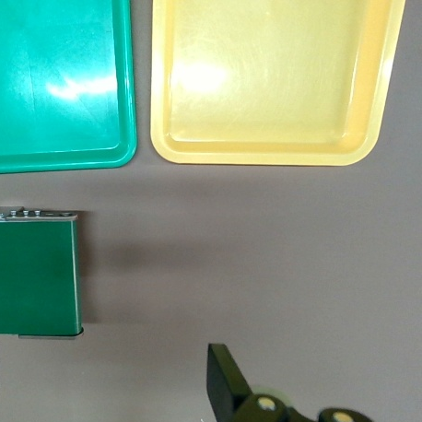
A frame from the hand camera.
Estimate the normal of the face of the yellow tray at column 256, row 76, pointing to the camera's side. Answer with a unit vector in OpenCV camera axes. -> x=0.17, y=0.24, z=-0.96
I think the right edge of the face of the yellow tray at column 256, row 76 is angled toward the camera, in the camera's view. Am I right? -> no
